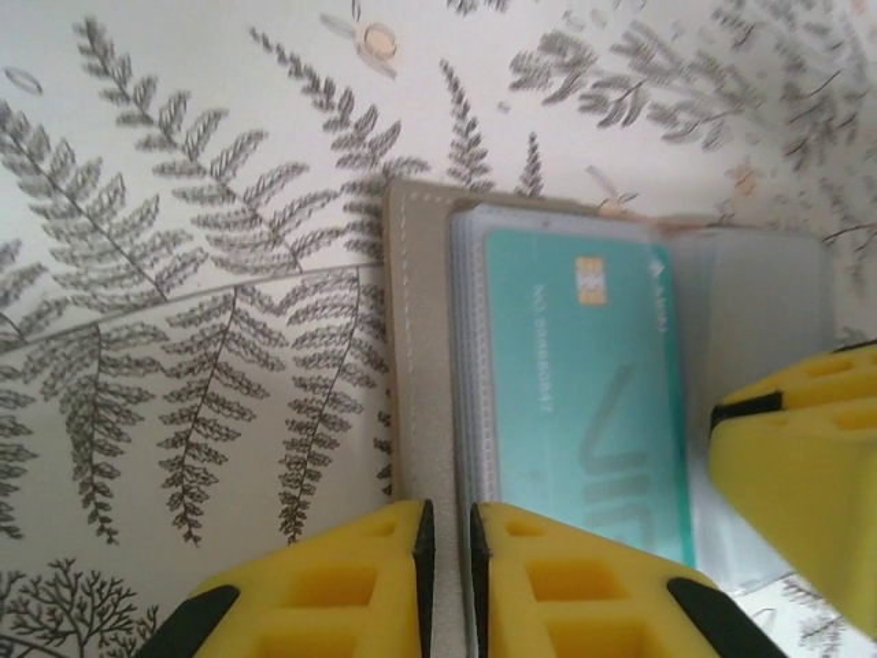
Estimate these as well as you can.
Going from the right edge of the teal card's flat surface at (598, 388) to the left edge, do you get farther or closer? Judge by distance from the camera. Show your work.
Normal (right, down, forward): x=0.43, y=-0.11, z=-0.90
Result: Closer
